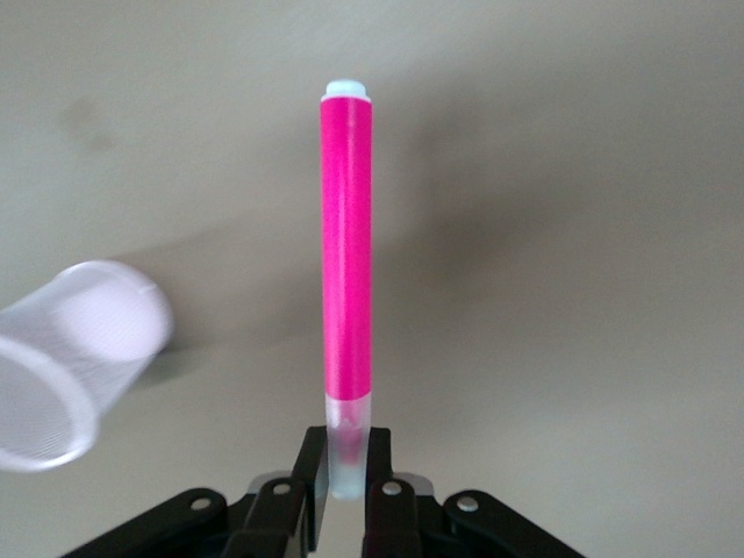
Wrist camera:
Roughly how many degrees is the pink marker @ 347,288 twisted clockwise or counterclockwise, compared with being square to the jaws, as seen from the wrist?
2° CW
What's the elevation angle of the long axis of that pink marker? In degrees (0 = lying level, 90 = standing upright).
14°
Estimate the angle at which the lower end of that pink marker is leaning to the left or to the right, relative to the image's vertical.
0°
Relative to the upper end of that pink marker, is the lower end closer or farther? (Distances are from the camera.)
farther
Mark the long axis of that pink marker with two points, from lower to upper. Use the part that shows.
348,498 and 346,80
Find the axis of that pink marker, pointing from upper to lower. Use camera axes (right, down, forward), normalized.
[-0.01, 0.97, 0.24]
